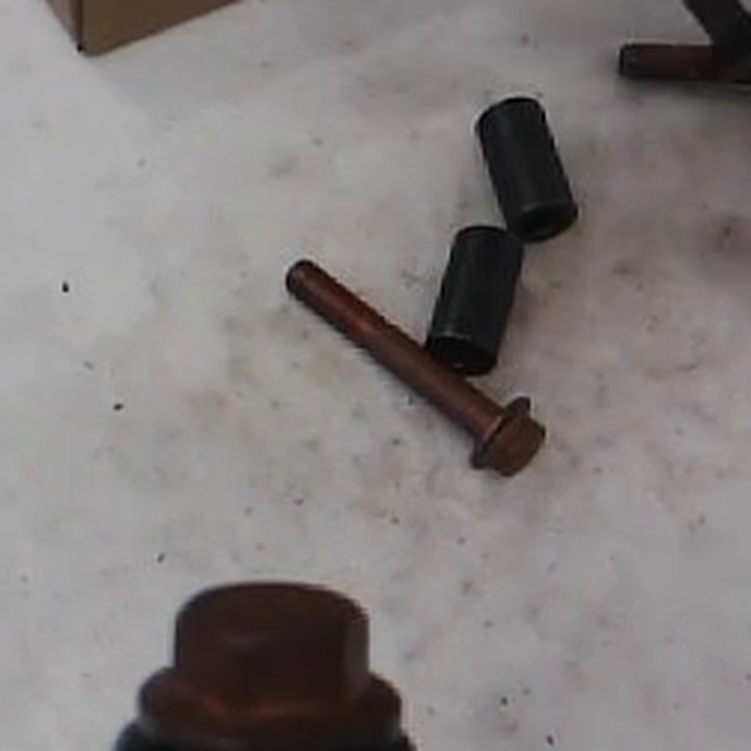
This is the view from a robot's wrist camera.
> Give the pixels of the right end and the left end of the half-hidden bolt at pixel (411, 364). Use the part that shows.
(535, 457) and (289, 272)
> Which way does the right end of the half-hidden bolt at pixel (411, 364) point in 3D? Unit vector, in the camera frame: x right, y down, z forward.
[0.74, 0.57, -0.34]
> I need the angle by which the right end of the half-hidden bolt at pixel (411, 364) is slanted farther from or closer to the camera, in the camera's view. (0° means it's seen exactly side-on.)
closer by 19°
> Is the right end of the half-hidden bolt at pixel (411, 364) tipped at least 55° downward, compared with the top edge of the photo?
no
